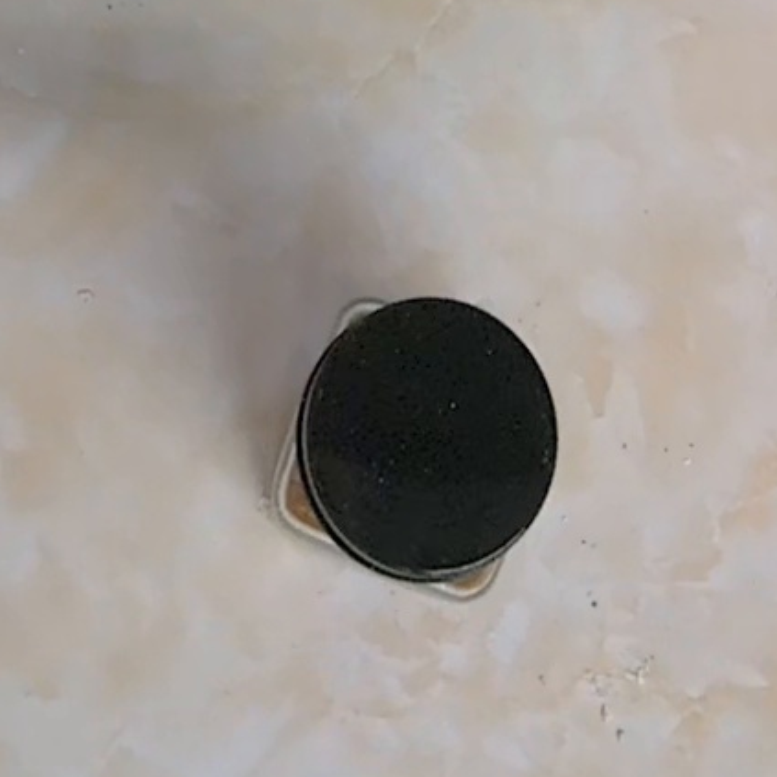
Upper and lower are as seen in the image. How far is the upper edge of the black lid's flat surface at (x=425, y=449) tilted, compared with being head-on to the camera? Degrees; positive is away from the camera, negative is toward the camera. 2
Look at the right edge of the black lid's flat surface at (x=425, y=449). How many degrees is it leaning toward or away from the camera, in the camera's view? 8 deg away
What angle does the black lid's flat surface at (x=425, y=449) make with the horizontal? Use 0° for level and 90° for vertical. 2 deg
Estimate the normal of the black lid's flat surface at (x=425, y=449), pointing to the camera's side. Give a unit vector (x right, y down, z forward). [0.12, -0.08, -0.99]
